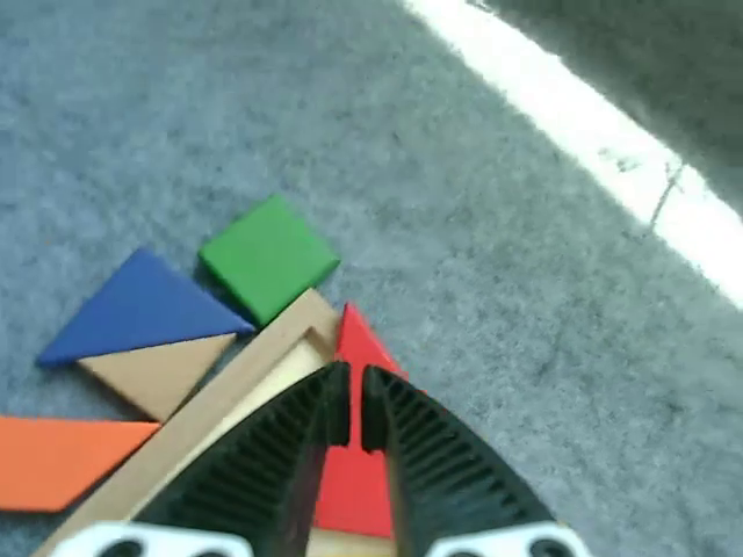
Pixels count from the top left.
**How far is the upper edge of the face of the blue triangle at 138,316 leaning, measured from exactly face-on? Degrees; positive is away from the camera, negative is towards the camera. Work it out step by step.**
Normal (right, down, forward): [0.13, -0.31, -0.94]
Result: 15

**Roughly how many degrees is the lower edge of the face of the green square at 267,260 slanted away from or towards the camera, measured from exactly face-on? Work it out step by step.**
Normal (right, down, forward): [0.12, -0.29, -0.95]
Result: Towards the camera by 19 deg.

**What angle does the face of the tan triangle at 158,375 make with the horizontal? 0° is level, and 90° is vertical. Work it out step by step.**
Normal (right, down, forward): [0.12, -0.30, -0.95]
Up: [0.10, -0.30, -0.95]
Result: 1 deg.

